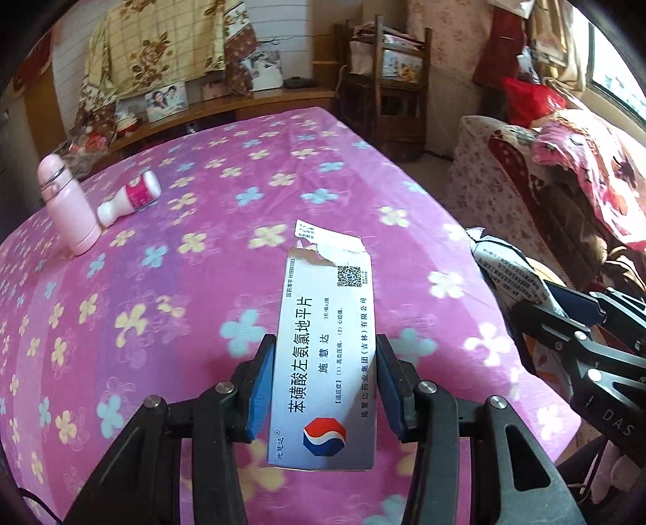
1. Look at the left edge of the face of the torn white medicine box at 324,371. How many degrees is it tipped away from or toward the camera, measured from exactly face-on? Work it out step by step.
Normal (right, down, forward): x=0.00, y=-0.55, z=-0.83
Result: 0 deg
